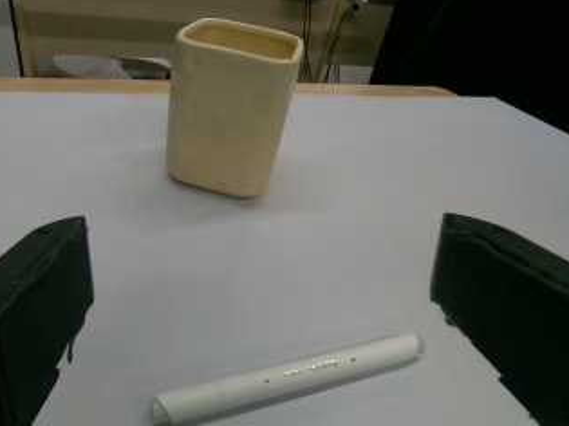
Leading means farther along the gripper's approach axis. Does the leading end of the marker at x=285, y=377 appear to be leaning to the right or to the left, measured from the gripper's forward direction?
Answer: Right.
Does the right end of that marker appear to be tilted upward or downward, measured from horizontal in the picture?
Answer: Up.
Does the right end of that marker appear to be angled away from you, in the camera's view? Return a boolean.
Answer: True
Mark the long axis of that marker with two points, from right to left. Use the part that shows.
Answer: x=422, y=341 and x=151, y=412
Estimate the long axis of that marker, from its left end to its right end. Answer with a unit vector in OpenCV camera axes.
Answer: x=0.87, y=-0.08, z=0.49
